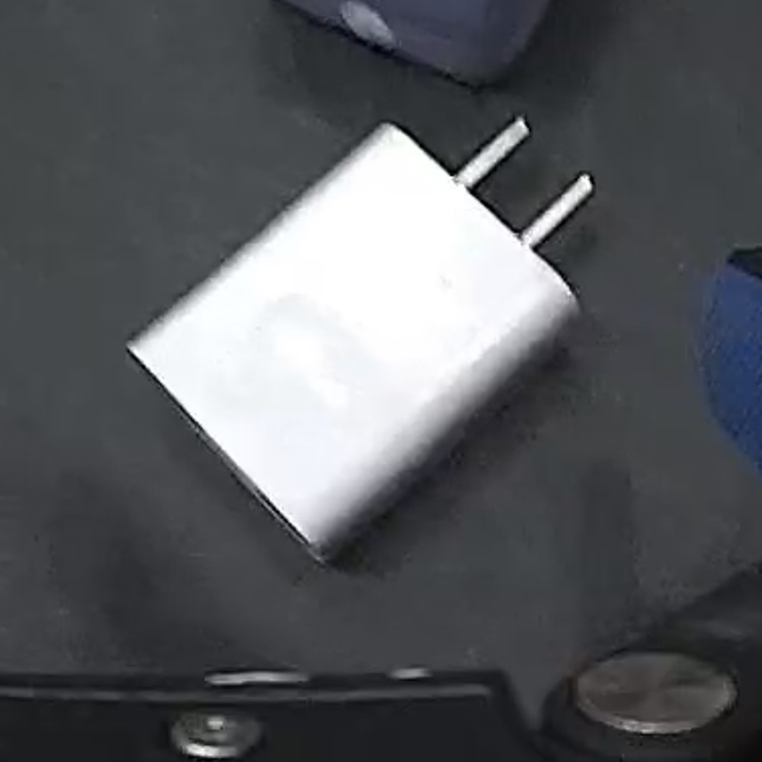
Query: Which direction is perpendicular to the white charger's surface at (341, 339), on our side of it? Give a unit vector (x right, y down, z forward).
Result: (-0.04, -0.22, -0.98)
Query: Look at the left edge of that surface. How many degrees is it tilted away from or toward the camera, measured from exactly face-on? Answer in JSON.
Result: {"direction": "away", "degrees": 4}
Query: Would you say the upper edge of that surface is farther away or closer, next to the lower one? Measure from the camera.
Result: farther away
